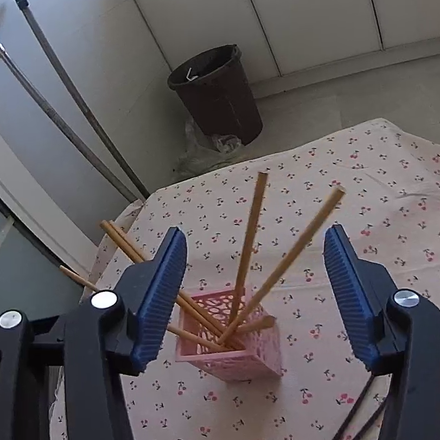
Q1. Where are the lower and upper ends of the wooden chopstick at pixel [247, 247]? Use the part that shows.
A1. [231, 323] and [263, 171]

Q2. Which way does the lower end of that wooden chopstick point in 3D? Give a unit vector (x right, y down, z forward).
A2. x=-0.16, y=0.90, z=0.40

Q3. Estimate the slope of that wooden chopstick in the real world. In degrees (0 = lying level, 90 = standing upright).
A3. 49°.

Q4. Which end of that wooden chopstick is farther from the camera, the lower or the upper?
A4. Lower.

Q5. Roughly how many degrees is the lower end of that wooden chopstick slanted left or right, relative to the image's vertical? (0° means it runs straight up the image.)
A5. Left by 12°.

